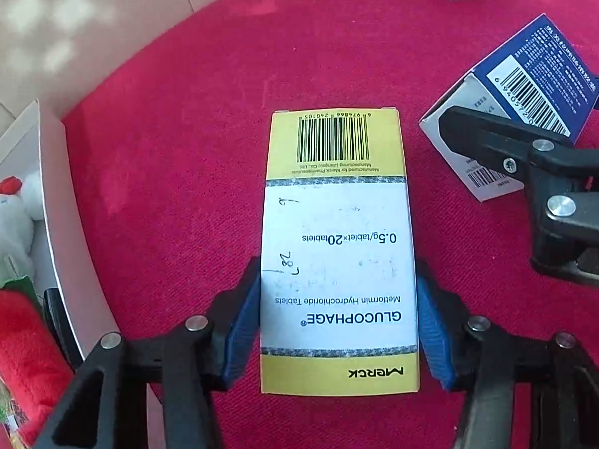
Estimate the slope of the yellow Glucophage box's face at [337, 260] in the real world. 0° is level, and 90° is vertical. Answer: 2°
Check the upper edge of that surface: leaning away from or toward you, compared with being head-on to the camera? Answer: away from me
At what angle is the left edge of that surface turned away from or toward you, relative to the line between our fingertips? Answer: 4° away from me
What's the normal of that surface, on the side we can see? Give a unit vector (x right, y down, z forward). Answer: [-0.17, -0.27, -0.95]
